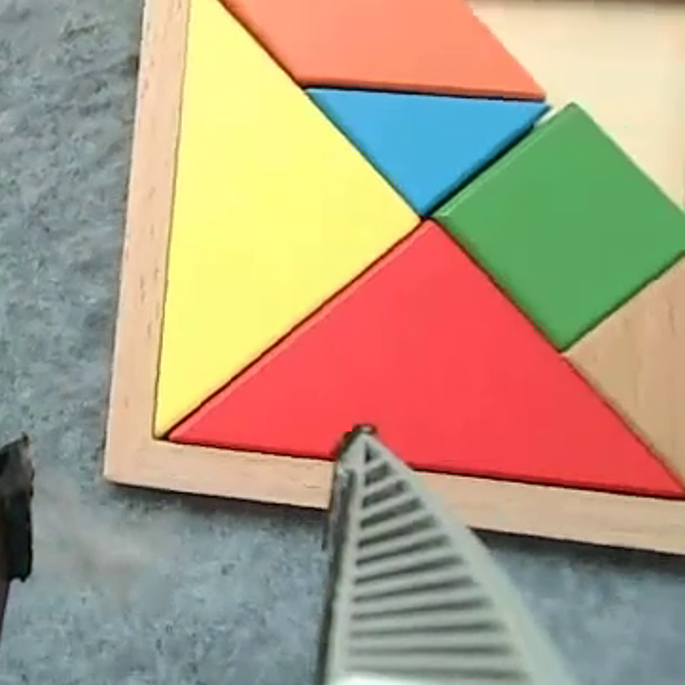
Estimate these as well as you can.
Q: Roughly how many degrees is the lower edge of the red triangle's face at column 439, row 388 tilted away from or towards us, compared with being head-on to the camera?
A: 1 degree towards
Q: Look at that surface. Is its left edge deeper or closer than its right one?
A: closer
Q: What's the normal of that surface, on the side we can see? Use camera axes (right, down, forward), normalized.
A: (0.18, -0.07, -0.98)
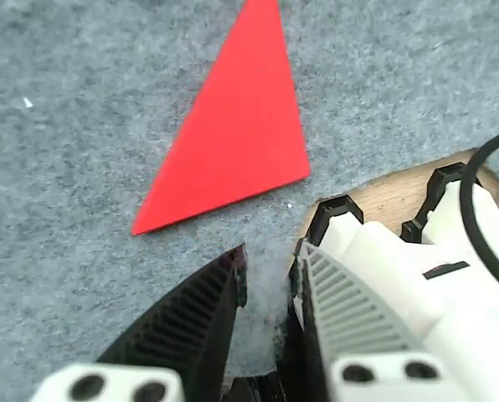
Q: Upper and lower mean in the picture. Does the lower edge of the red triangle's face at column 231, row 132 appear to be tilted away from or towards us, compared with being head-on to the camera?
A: away
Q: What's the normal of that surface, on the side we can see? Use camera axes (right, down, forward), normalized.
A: (0.18, 0.44, -0.88)
